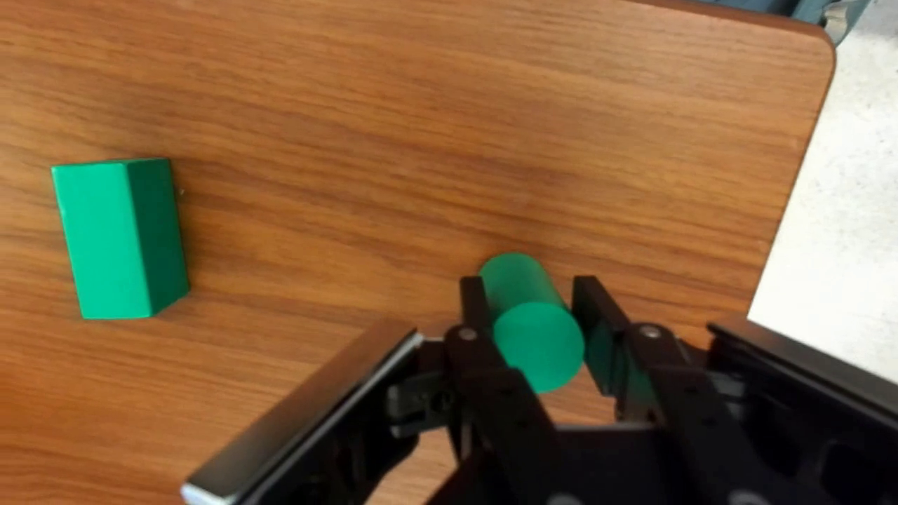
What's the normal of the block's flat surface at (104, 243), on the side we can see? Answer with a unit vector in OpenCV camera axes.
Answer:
[-0.02, 0.24, -0.97]
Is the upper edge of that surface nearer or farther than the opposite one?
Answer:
Nearer.
